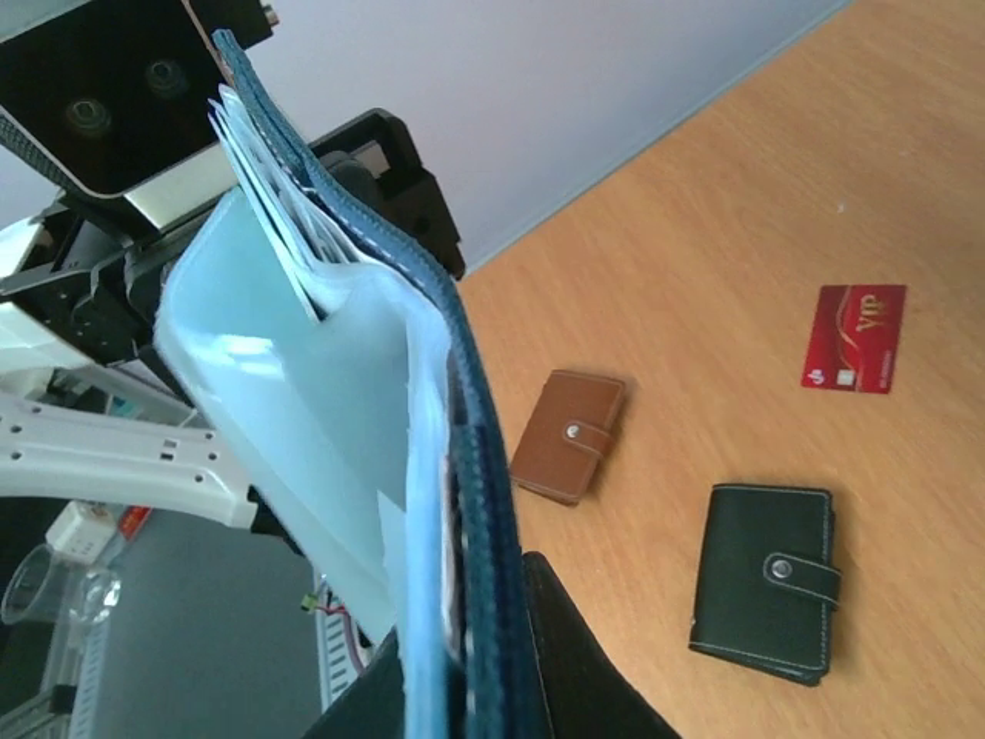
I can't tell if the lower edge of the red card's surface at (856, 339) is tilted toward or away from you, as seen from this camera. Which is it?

Toward me

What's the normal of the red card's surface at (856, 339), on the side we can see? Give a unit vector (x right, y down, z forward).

(-0.53, -0.47, -0.70)

